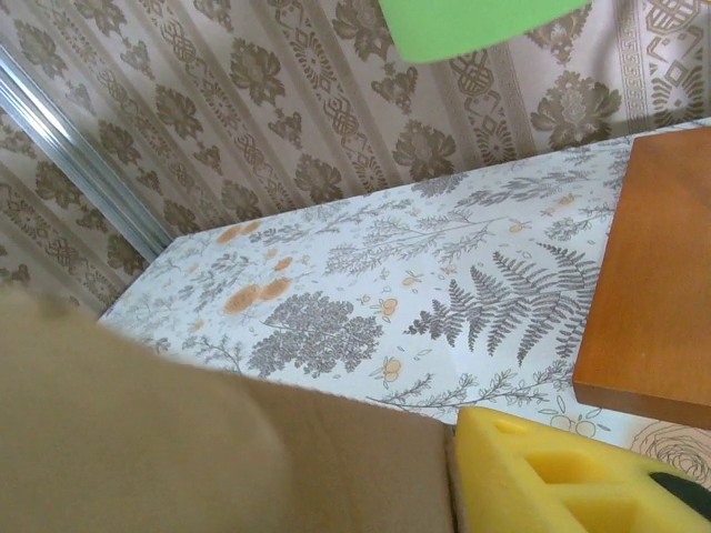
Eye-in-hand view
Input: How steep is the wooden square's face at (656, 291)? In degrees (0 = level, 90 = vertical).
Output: 1 degree
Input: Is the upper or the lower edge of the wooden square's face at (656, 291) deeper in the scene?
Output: upper
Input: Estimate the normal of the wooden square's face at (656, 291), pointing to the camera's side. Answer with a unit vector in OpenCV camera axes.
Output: [-0.44, -0.72, -0.53]
